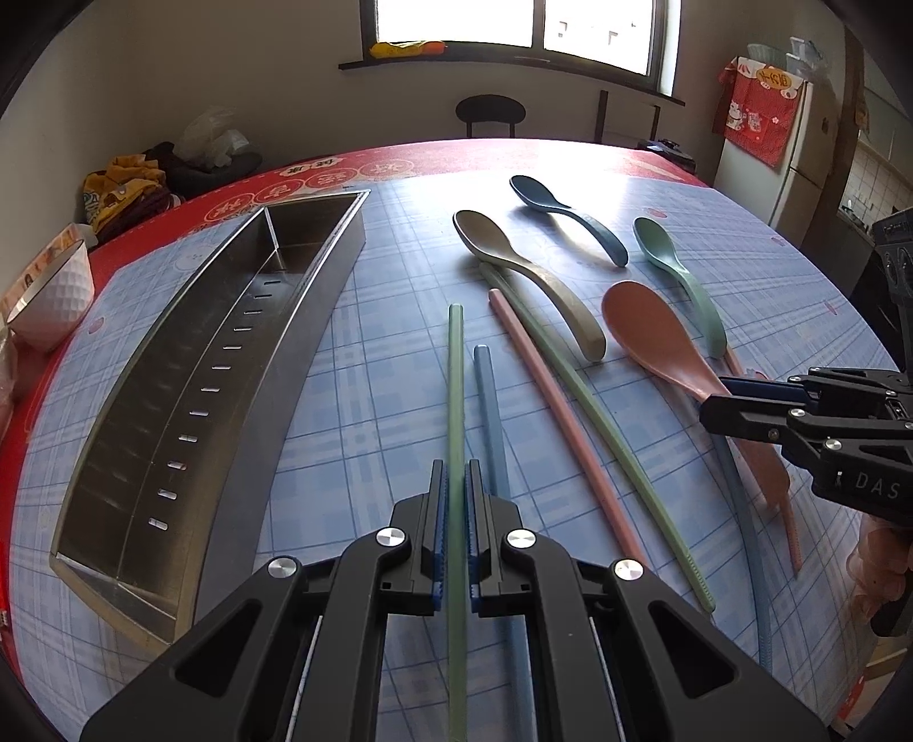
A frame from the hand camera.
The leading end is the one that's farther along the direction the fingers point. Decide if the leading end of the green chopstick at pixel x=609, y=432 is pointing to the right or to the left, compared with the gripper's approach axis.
left

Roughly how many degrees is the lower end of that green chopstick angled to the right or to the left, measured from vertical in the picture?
right by 33 deg

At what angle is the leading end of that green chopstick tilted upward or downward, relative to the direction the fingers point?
up by 35 deg

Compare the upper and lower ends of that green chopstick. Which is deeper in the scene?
upper

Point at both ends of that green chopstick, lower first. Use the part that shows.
x=712, y=611 and x=481, y=263

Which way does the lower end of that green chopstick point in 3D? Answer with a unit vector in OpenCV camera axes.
(0.36, 0.71, -0.60)

